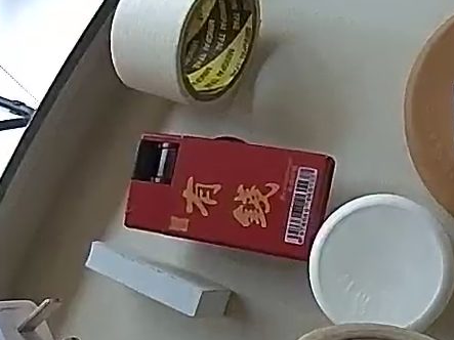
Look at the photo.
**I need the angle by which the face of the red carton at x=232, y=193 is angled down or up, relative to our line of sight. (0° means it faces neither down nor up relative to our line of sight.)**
9° up.

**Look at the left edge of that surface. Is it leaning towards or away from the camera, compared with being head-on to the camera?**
Away.

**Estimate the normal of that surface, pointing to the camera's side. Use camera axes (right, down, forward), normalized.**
(-0.37, -0.18, -0.91)

